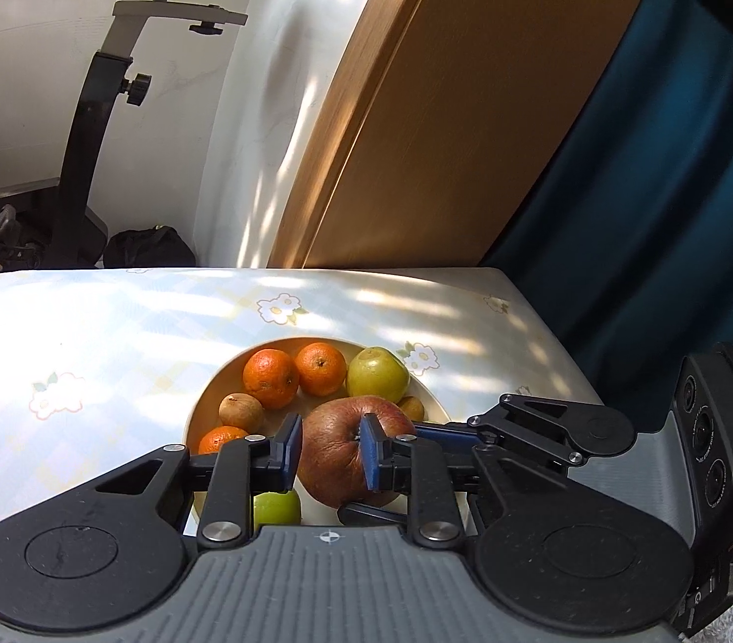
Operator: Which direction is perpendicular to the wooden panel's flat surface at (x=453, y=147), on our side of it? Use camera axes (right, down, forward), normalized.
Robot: x=0.42, y=0.76, z=-0.50
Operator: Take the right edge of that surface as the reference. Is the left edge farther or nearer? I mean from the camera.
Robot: Nearer
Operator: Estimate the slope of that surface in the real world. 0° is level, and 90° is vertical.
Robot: 88°
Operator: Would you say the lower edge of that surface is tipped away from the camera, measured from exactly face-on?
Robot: Yes
